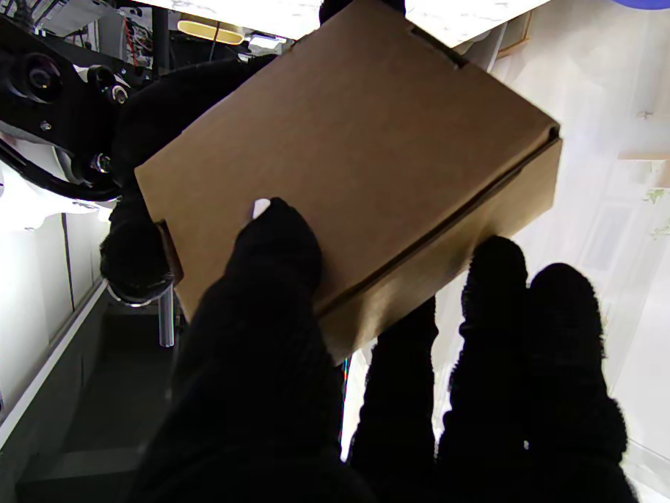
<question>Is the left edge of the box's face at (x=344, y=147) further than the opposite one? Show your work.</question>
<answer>Normal (right, down, forward): x=-0.40, y=-0.46, z=-0.79
Result: yep</answer>
